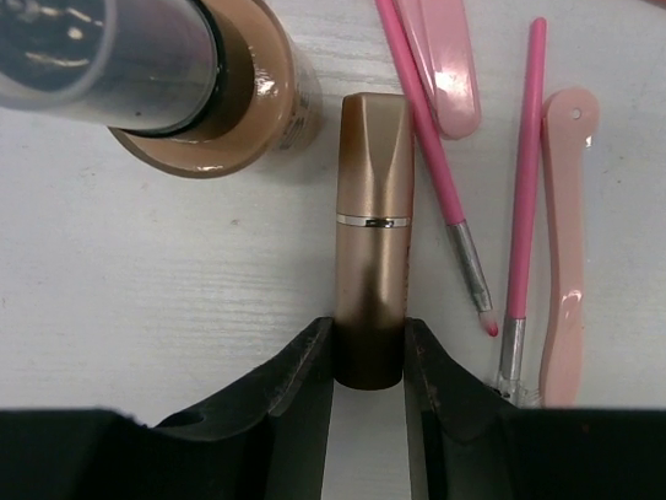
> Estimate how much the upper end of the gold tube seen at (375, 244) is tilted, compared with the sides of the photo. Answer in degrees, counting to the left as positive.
-4
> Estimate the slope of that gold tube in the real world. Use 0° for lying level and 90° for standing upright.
2 deg
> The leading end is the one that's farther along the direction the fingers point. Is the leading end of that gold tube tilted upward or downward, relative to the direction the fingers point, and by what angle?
Upward by 55 deg
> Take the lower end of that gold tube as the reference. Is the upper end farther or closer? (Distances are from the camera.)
Closer
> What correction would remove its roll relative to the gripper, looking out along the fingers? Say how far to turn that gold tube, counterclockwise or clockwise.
Turn it counterclockwise by 6 deg
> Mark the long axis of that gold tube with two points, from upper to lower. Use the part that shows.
(386, 94) and (363, 389)
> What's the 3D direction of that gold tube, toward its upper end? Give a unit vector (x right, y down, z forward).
x=0.06, y=-0.97, z=-0.22
